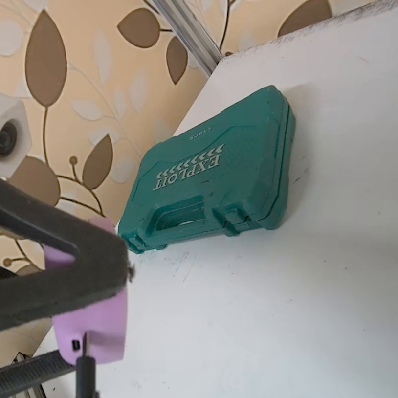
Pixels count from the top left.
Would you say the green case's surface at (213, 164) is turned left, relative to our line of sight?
Yes.
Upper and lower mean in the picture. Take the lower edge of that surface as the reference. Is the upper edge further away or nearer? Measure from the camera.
Further away.
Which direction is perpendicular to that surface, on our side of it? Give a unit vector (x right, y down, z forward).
x=-0.58, y=-0.57, z=-0.58
